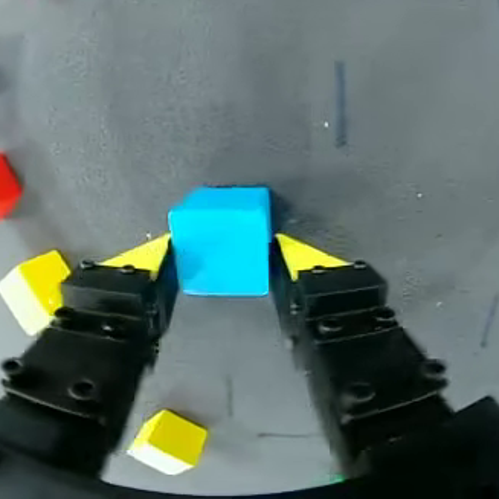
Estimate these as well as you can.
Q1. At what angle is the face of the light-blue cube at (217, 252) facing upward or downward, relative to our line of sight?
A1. Downward by 27°

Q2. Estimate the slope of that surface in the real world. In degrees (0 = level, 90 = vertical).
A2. 8°

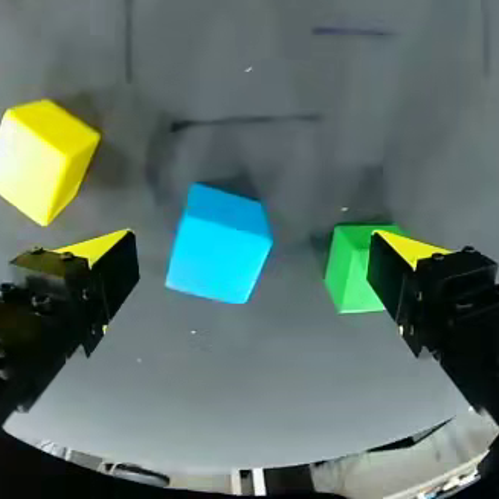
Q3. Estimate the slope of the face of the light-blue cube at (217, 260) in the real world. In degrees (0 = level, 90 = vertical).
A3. 2°

